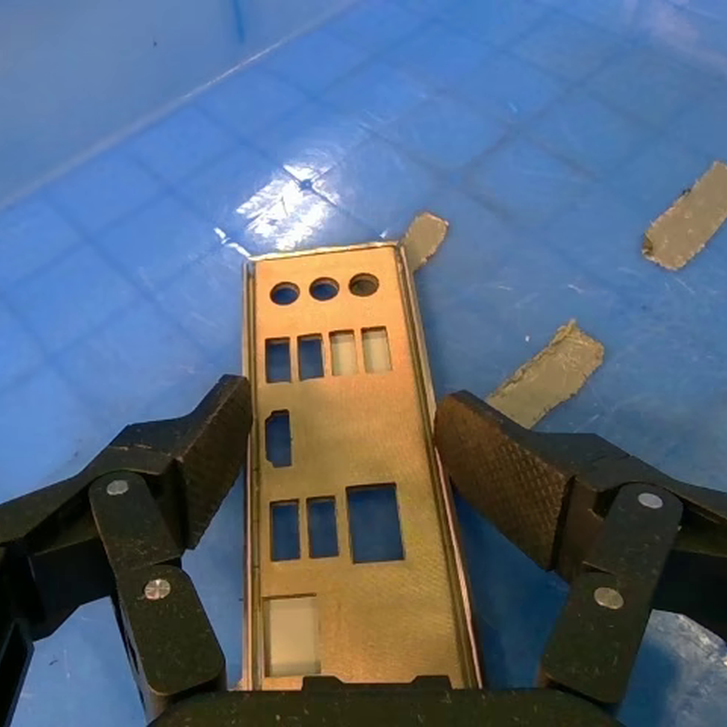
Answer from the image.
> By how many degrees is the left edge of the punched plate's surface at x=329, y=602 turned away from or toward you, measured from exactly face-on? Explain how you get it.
Normal (right, down, forward): x=-0.06, y=-0.53, z=-0.85
Result: Away from me by 6°.
